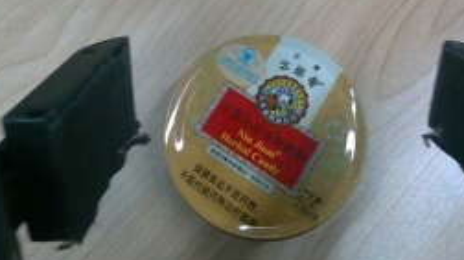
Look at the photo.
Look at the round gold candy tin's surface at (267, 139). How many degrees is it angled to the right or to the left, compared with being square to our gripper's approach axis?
Left by 1°.

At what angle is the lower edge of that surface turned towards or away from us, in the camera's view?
Towards by 8°.

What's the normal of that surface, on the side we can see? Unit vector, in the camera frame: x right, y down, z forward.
x=-0.05, y=-0.15, z=-0.99

